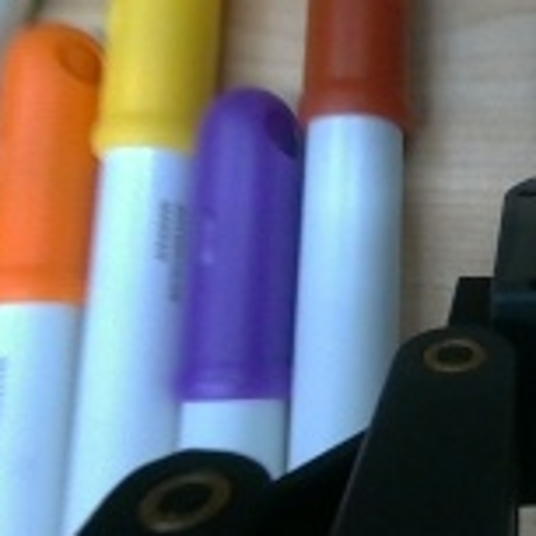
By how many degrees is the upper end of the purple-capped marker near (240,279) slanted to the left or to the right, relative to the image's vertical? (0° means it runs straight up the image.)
3 degrees to the right
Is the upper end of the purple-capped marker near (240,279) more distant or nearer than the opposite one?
More distant
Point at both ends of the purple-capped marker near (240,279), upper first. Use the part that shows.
(249,89) and (230,478)
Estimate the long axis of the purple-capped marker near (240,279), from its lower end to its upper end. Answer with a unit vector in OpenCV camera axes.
x=0.02, y=-0.99, z=0.17
